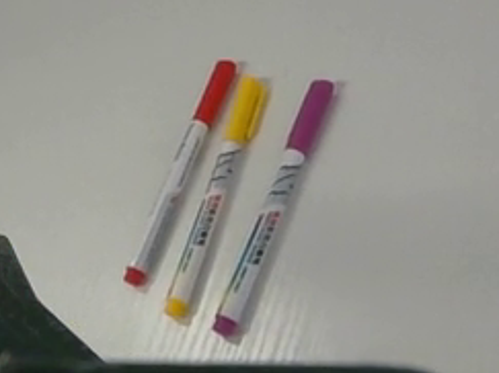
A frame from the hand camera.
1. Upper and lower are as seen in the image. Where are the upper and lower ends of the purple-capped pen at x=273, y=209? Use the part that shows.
x=325, y=80 and x=221, y=335
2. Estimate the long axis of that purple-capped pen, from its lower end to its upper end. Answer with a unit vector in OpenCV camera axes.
[0.35, -0.87, 0.35]
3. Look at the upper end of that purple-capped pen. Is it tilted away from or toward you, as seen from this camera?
Away.
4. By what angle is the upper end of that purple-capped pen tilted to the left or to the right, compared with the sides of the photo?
Right by 22 deg.
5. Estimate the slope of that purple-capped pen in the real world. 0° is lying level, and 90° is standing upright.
0 deg.
